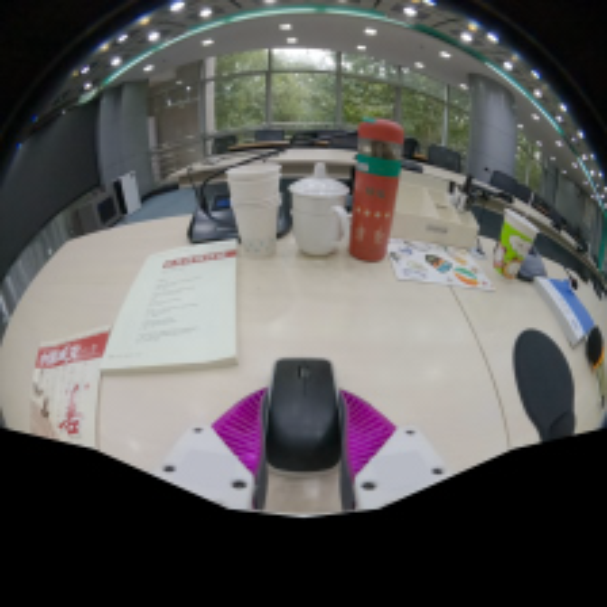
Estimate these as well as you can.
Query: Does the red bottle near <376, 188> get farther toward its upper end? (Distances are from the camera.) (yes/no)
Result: no
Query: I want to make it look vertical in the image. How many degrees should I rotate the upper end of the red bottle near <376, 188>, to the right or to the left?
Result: turn it 7° left
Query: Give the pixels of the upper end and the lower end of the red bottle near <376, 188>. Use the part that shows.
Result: <382, 119> and <365, 260>
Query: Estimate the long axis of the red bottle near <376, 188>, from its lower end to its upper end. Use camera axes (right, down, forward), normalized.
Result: (0.03, -0.78, -0.62)
